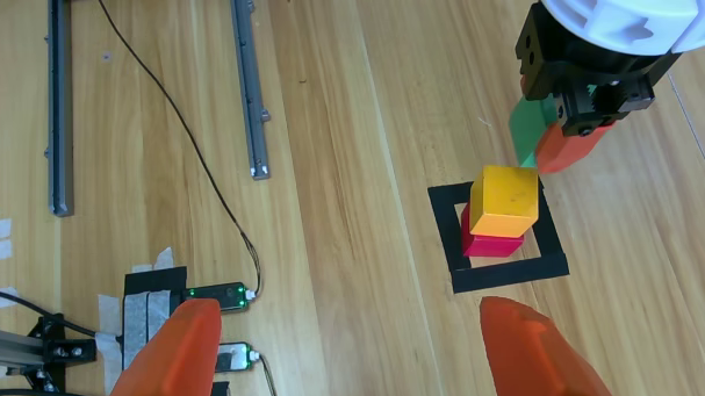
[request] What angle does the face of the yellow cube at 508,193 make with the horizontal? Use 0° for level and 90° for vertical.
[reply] 3 degrees
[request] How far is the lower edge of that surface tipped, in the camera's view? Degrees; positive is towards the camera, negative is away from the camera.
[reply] 28
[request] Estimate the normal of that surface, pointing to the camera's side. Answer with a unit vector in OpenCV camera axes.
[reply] x=-0.04, y=-0.45, z=-0.89
